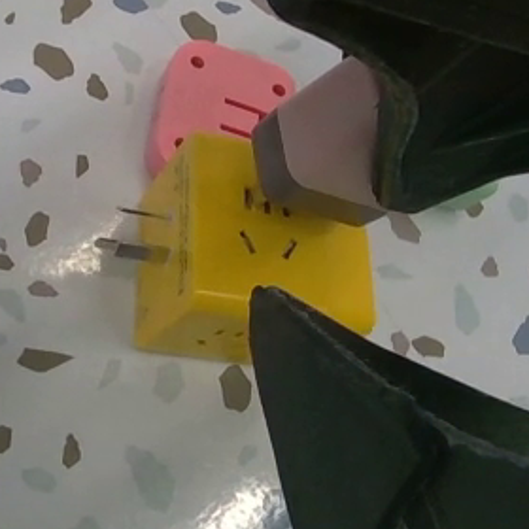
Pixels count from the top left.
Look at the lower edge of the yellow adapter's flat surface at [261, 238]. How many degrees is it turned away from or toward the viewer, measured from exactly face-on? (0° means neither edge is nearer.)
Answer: toward by 21°
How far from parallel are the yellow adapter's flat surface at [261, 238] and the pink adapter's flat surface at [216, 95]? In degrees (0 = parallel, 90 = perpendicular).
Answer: 2°
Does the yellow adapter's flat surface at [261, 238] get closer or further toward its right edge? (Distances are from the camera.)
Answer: further
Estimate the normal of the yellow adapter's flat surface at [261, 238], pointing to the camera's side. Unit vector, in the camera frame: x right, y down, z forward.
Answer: [0.41, -0.30, -0.86]
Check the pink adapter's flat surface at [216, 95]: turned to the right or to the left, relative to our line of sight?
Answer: right
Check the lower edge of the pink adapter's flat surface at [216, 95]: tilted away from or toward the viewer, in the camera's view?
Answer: toward
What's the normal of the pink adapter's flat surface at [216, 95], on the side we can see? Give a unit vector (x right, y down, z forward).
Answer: [0.43, -0.32, -0.84]
